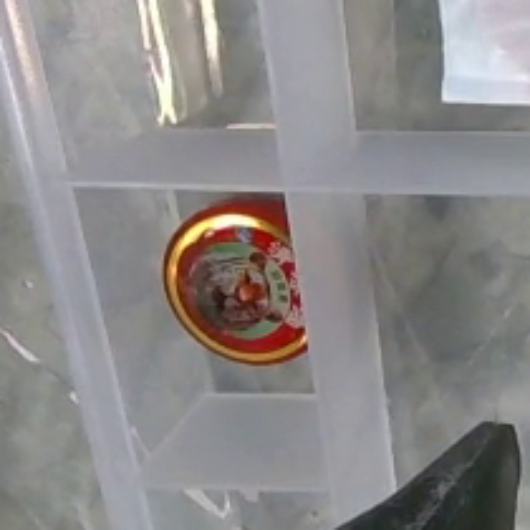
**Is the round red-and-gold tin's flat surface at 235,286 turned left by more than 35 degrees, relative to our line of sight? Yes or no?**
no

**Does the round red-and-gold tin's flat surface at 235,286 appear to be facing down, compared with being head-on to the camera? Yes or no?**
yes

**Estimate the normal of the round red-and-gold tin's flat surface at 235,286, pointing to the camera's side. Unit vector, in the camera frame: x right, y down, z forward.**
[-0.31, 0.30, -0.90]

